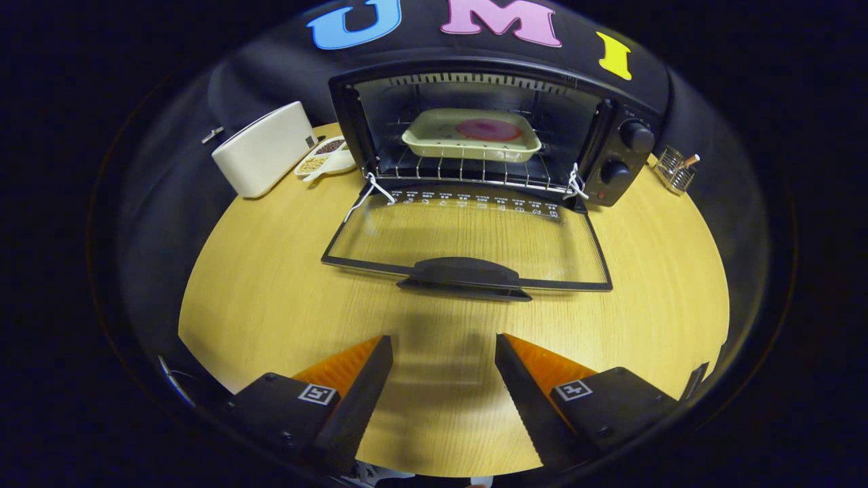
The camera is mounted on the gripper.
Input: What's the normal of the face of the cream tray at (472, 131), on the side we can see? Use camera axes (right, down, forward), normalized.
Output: x=-0.09, y=-0.49, z=-0.87
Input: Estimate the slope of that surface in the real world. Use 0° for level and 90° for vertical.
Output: 2 degrees
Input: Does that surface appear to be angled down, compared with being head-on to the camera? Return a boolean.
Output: false
